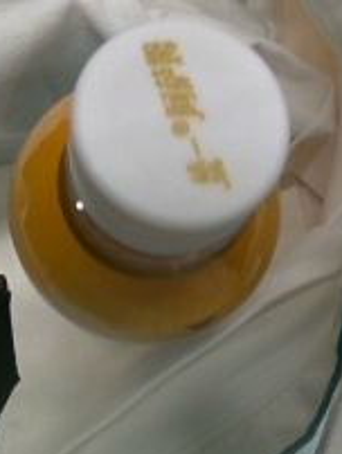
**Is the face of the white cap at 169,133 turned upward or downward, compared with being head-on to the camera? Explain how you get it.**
Normal (right, down, forward): (0.12, -0.19, -0.97)
Result: Upward

